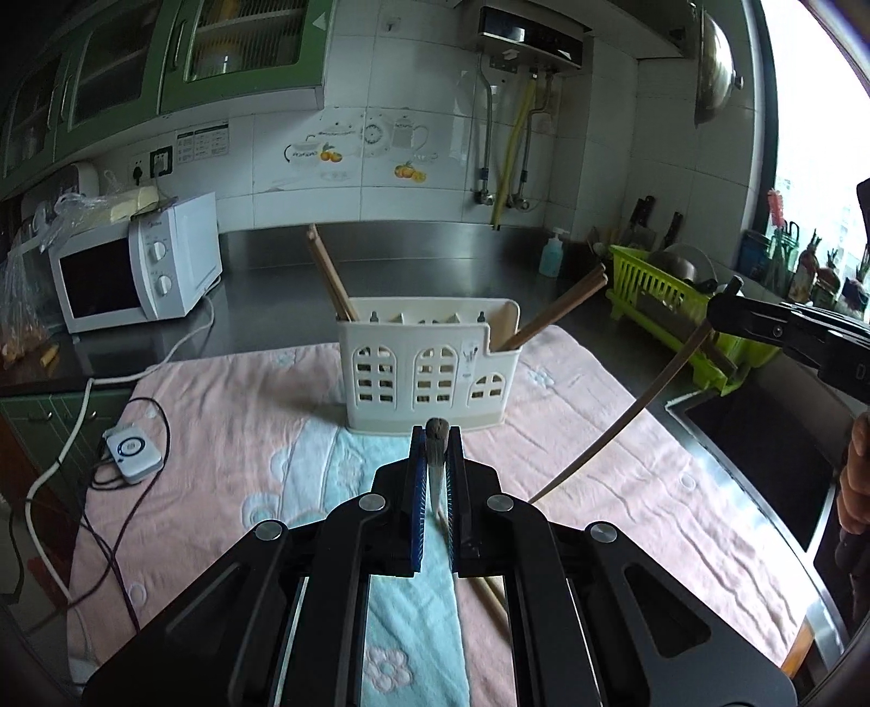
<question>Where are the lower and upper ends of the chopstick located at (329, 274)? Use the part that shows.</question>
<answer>(351, 323) and (307, 225)</answer>
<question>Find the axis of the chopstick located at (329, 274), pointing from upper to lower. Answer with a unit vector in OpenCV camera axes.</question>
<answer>[0.17, 0.64, 0.75]</answer>
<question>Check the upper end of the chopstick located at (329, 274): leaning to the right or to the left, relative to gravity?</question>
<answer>left</answer>
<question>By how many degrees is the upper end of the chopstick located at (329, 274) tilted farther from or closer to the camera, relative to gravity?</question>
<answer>closer by 12°</answer>
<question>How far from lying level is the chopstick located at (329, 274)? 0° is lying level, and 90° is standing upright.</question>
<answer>67°</answer>
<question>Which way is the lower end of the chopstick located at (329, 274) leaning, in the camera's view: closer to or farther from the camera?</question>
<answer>farther</answer>
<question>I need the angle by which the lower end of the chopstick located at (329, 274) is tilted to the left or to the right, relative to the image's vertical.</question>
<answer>right by 24°</answer>
